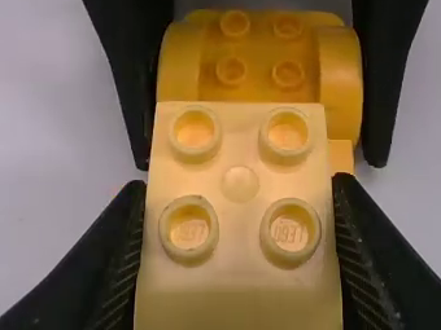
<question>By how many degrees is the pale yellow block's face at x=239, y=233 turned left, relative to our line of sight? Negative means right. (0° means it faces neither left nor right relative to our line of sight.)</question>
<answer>2</answer>
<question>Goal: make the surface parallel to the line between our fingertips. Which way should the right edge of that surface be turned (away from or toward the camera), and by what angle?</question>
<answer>turn it away from the camera by 2 degrees</answer>
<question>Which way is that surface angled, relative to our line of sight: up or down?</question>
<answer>up</answer>
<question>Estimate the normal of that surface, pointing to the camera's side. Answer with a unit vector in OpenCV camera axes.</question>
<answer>[-0.07, -0.31, -0.95]</answer>
